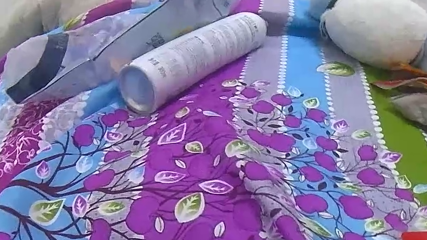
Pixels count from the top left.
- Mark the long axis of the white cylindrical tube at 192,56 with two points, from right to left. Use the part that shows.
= 266,24 and 123,98
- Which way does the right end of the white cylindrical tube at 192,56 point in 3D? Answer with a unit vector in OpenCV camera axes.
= [0.61, -0.47, 0.64]
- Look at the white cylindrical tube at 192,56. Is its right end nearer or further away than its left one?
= Further away
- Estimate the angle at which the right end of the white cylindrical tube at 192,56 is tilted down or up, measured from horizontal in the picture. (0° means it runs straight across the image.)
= 27 degrees up
